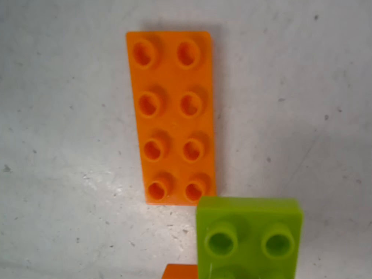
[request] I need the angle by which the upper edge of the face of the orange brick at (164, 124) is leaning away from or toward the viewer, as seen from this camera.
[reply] toward the viewer by 2 deg
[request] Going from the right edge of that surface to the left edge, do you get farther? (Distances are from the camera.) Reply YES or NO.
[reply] YES
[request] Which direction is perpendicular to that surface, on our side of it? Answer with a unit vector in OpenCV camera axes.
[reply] [-0.23, 0.08, -0.97]
